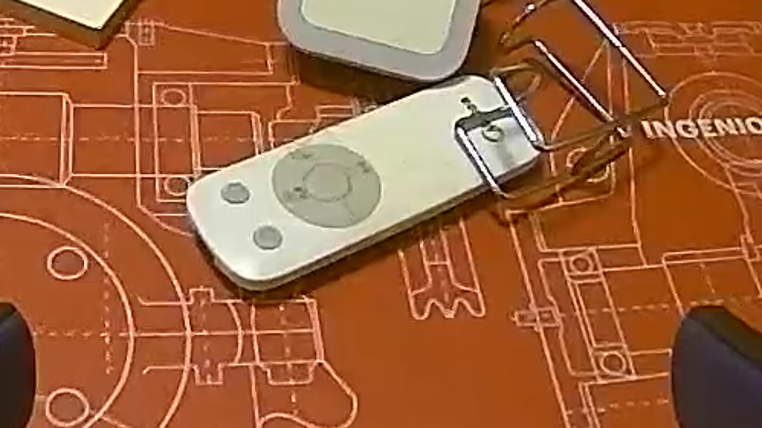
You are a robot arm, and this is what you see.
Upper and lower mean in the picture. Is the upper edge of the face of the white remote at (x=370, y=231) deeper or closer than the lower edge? Deeper.
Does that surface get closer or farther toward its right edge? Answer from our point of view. Farther.
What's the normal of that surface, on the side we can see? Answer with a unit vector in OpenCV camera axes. x=0.16, y=-0.61, z=-0.78
